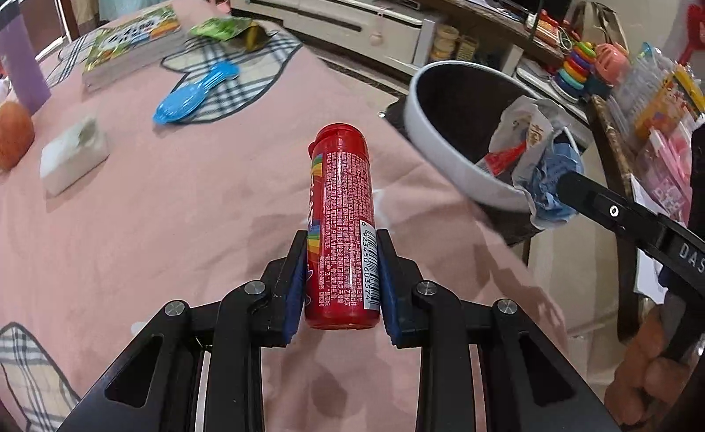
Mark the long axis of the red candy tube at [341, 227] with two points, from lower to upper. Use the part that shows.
[341, 329] and [341, 123]
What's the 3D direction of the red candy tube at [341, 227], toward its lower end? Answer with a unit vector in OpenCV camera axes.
x=0.02, y=0.88, z=-0.47
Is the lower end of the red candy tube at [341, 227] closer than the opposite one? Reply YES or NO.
YES
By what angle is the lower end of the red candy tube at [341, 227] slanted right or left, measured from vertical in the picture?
0°
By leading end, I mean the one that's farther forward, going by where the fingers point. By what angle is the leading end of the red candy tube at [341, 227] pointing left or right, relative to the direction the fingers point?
0°
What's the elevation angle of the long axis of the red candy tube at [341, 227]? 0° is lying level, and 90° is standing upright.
0°
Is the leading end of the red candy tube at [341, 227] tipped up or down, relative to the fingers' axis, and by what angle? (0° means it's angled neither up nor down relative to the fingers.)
Up by 37°
